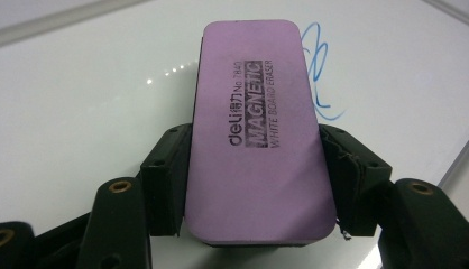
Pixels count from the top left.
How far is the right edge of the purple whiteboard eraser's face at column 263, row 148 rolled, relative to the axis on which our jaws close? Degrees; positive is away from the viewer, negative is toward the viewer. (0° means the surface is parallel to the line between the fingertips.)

0

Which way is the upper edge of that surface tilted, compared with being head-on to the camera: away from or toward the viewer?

away from the viewer

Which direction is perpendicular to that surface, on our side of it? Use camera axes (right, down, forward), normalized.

x=0.01, y=-0.45, z=-0.89

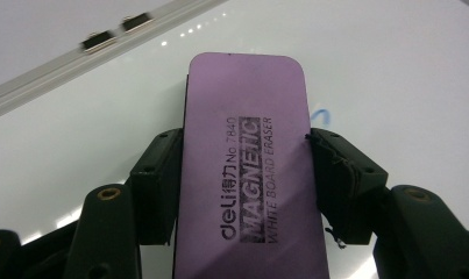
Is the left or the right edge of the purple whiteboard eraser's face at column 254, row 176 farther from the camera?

the right edge

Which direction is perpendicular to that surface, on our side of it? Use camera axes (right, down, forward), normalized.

x=0.10, y=-0.37, z=-0.92

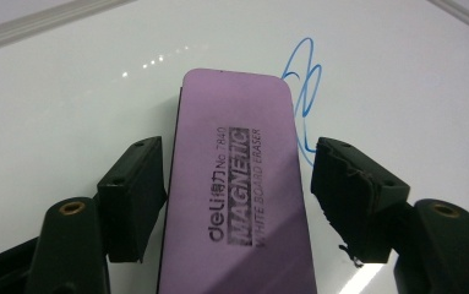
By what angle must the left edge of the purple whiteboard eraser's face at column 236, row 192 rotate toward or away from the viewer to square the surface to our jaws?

turn it away from the viewer by 6 degrees

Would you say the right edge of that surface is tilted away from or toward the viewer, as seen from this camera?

away from the viewer

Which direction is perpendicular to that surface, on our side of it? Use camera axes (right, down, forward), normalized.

x=0.17, y=-0.48, z=-0.86

